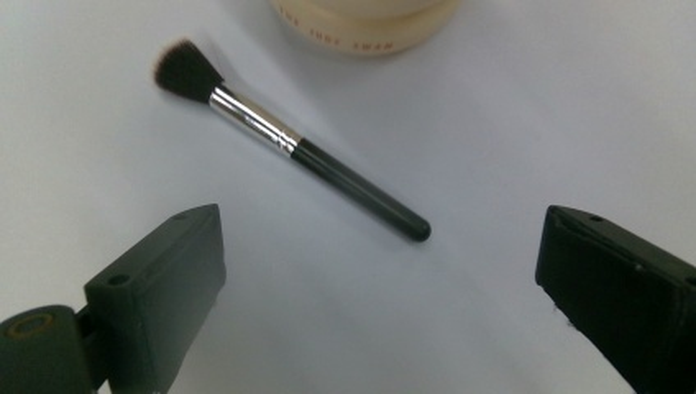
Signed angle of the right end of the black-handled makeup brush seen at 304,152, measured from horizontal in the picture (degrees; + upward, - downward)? -34
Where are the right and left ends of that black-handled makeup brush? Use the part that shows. 429,235 and 161,57
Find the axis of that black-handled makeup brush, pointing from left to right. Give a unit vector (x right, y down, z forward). x=0.83, y=0.55, z=-0.02
